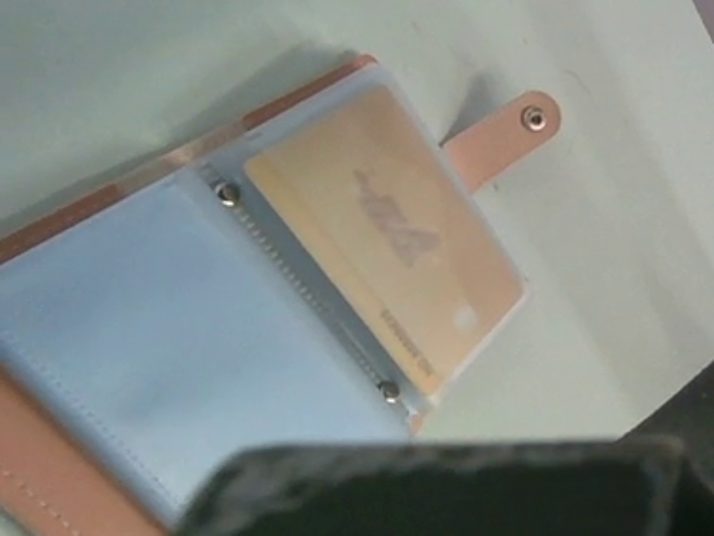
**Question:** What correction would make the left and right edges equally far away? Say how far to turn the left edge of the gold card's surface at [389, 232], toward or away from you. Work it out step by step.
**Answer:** Normal (right, down, forward): (0.55, -0.17, -0.82)
Result: Turn it 36 deg away from me

